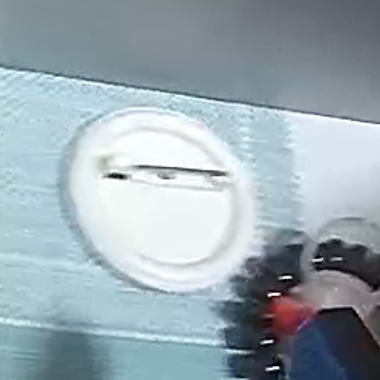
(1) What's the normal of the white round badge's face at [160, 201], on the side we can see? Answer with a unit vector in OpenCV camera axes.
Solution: [0.45, -0.43, -0.78]
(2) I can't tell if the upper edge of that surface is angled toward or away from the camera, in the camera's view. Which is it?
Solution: Away.
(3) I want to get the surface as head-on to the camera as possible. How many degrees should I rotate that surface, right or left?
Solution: Turn it left by 28 degrees.
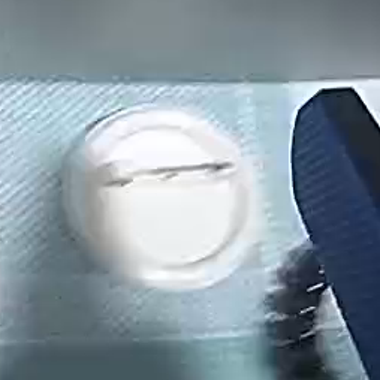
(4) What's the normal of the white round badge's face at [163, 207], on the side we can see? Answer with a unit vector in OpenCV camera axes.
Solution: [0.36, -0.35, -0.86]
